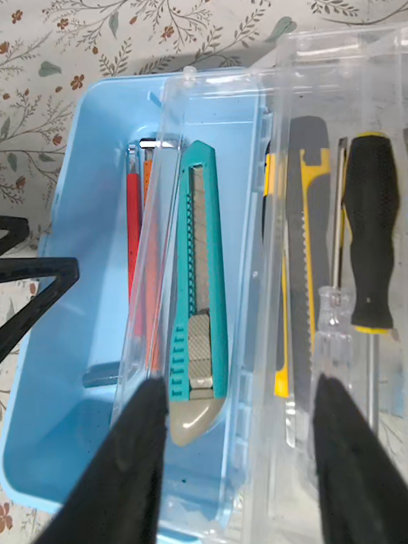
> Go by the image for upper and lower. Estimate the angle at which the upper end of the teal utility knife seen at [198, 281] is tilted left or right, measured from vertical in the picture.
0 degrees
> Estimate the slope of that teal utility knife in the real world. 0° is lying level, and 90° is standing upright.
3 degrees
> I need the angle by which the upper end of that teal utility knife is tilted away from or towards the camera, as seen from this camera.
away from the camera by 11 degrees
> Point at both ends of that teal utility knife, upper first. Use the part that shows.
[199, 141] and [197, 444]
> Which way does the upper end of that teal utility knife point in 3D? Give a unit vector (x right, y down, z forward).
x=-0.01, y=-0.98, z=0.19
